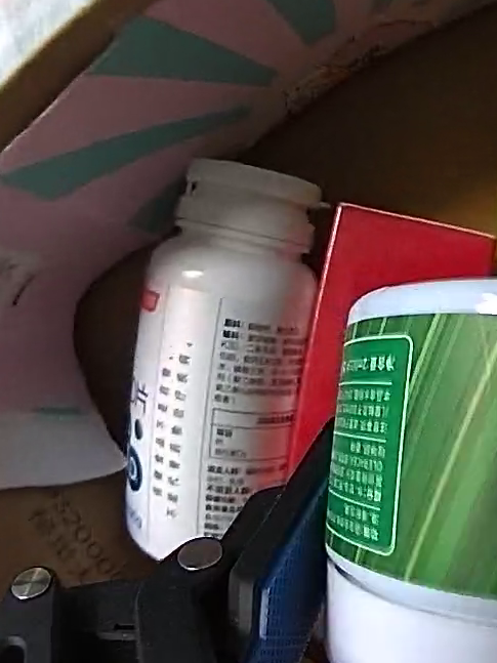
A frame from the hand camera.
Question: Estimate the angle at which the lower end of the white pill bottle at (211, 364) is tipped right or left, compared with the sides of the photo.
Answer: 11° left

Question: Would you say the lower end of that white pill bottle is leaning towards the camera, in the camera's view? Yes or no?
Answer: No

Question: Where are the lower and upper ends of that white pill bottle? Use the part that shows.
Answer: (183, 564) and (260, 166)

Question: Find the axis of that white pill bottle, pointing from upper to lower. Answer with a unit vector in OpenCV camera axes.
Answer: x=-0.23, y=0.97, z=0.07

